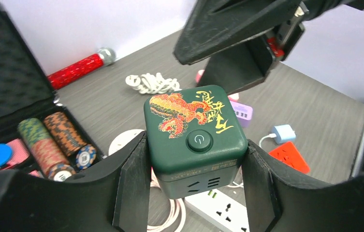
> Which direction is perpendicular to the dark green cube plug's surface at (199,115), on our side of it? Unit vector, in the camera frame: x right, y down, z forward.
[-0.04, -0.58, -0.82]
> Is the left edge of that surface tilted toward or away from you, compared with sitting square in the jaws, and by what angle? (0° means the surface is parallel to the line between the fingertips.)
Toward me by 3°
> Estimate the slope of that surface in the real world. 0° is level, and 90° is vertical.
7°
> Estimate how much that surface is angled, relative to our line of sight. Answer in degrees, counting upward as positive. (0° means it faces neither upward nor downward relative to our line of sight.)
35
